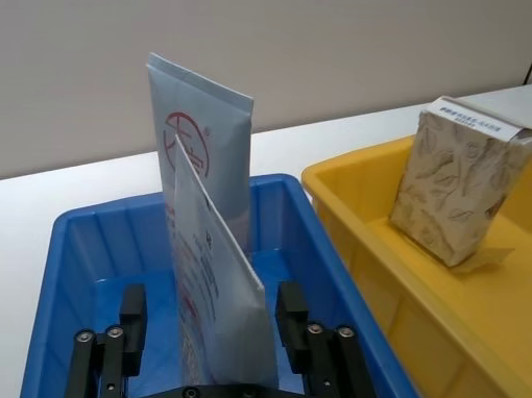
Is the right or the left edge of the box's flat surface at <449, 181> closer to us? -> Right.
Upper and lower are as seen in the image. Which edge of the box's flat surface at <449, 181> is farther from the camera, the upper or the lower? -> Lower.
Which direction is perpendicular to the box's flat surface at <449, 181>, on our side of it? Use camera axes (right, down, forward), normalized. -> (-0.85, 0.26, -0.46)
